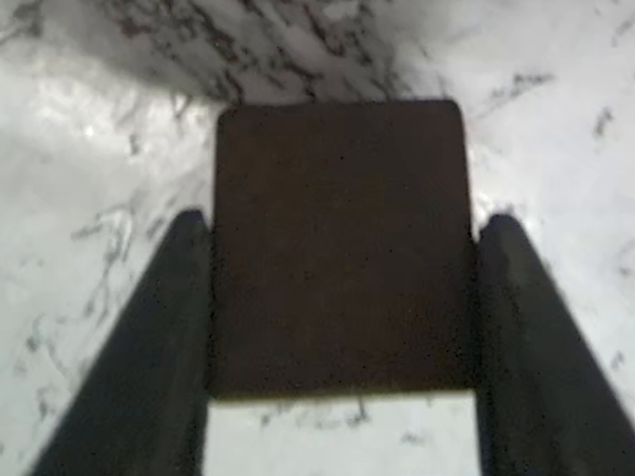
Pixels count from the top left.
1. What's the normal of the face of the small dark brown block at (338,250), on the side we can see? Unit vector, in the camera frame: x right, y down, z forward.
x=0.00, y=-0.02, z=-1.00
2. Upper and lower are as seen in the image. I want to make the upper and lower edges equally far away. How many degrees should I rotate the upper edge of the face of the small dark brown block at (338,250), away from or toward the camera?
turn it toward the camera by 1 degree
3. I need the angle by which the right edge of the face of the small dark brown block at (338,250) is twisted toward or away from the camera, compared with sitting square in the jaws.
away by 1 degree
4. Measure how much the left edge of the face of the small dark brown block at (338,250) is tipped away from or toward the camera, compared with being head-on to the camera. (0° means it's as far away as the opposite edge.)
toward by 1 degree
